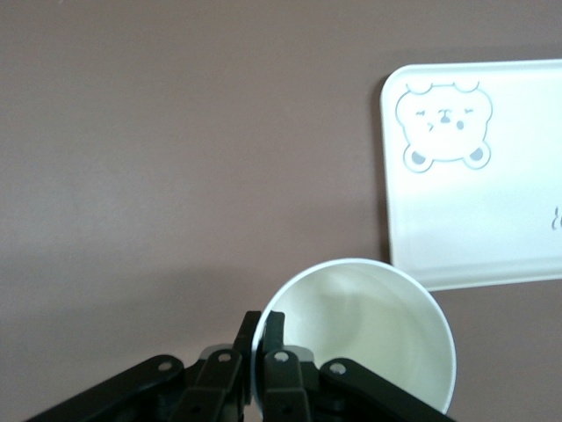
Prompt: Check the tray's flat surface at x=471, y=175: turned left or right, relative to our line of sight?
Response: Right.

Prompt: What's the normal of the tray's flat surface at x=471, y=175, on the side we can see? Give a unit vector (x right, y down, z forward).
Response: (0.08, 0.00, -1.00)

